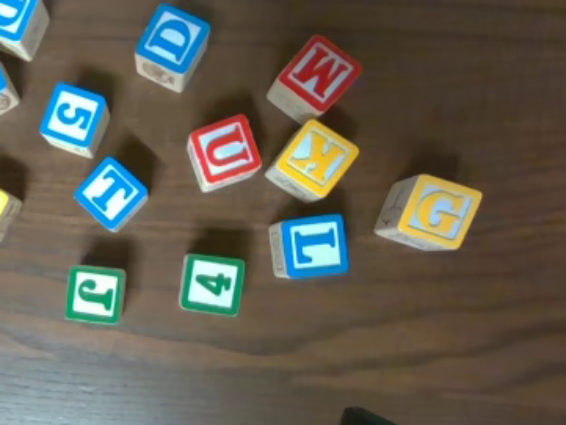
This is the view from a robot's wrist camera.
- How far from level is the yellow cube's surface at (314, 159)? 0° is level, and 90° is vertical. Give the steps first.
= Normal (right, down, forward): x=0.23, y=-0.08, z=-0.97
Up: x=0.22, y=-0.09, z=-0.97
Result: 1 deg
